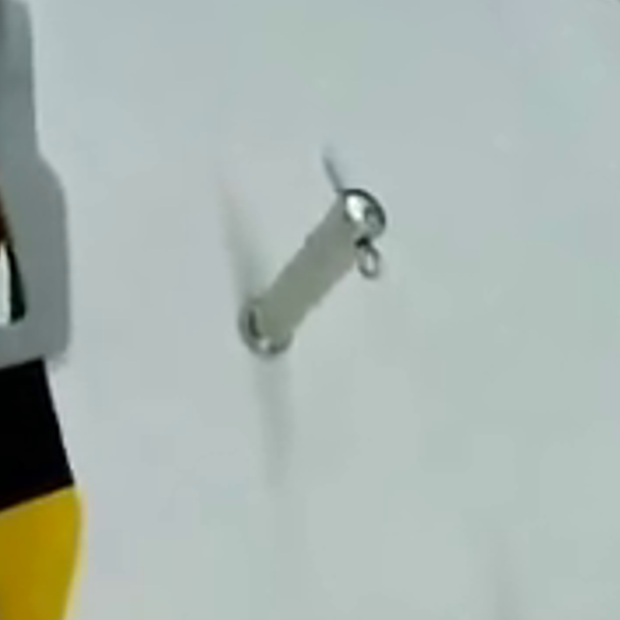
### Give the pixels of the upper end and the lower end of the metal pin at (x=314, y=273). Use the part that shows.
(x=378, y=203) and (x=247, y=342)

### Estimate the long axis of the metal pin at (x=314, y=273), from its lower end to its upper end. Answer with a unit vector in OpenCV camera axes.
[0.51, -0.46, -0.73]

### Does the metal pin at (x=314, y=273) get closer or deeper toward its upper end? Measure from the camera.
closer

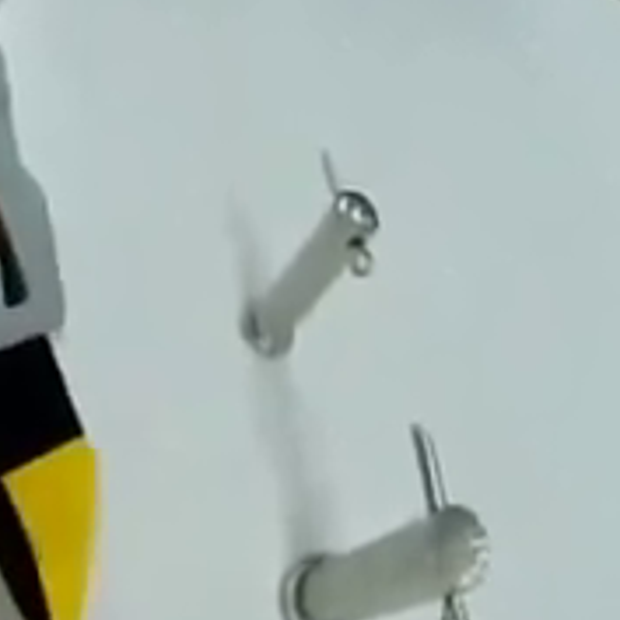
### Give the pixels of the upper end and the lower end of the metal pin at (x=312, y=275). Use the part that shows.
(x=372, y=203) and (x=250, y=345)

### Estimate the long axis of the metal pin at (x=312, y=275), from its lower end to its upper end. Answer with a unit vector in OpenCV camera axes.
[0.48, -0.49, -0.73]

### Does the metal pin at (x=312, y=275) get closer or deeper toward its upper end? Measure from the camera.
closer

